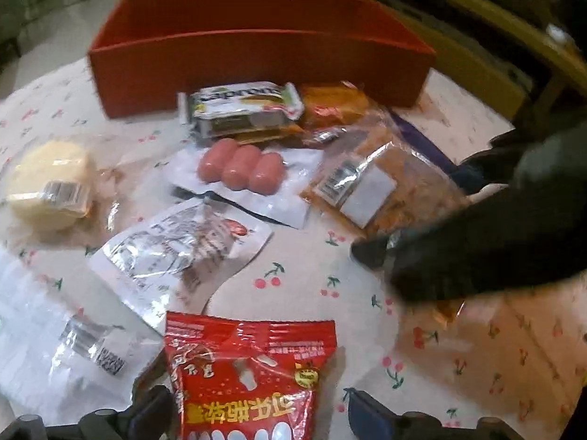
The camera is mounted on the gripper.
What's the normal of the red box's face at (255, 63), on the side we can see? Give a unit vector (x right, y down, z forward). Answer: x=0.21, y=0.78, z=-0.59
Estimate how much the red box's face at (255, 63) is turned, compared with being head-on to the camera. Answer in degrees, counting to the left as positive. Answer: -10
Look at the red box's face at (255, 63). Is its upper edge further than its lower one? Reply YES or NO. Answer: NO
